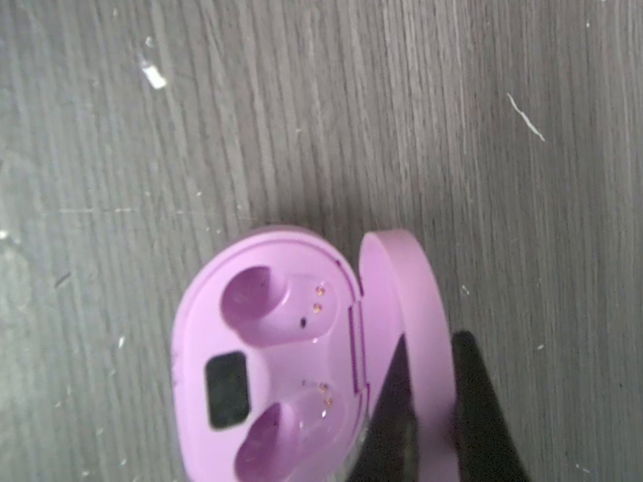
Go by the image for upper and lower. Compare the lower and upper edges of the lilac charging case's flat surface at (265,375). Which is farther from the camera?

lower

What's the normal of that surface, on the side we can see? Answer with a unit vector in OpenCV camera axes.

x=0.10, y=0.25, z=-0.96

